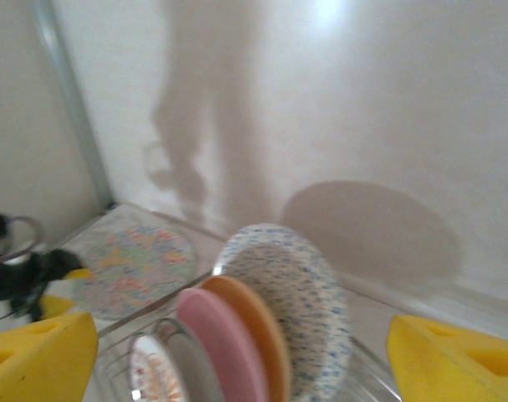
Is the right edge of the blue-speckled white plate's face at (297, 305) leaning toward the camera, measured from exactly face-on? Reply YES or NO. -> YES
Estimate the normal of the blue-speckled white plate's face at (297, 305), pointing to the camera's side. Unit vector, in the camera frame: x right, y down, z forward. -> [-0.73, -0.01, -0.68]
